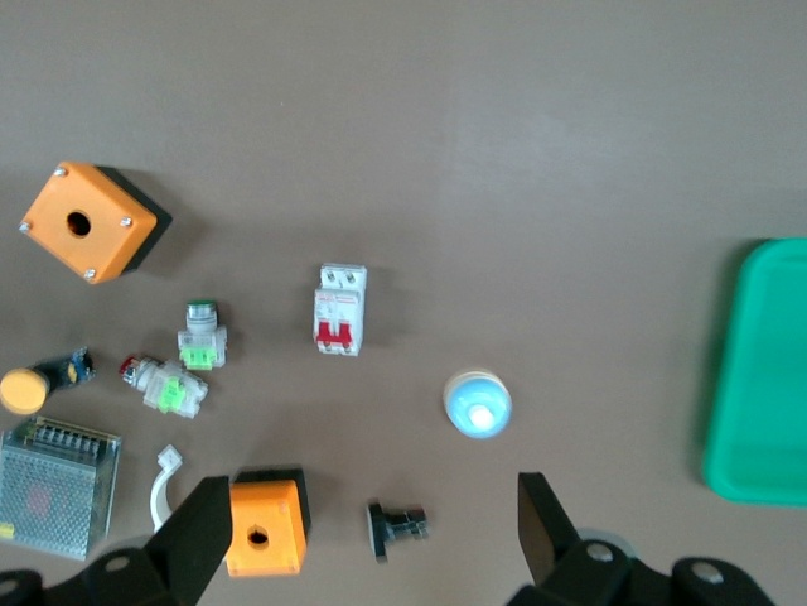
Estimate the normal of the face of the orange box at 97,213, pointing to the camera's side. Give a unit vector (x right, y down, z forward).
(-0.03, 0.23, -0.97)
